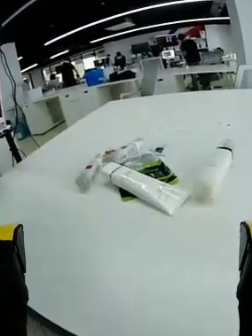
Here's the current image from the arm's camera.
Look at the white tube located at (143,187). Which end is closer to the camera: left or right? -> Right
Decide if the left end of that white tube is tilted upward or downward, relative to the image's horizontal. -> Up
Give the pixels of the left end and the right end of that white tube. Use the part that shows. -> (103,167) and (183,205)
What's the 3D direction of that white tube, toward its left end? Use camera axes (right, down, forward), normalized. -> [-0.75, -0.34, 0.57]
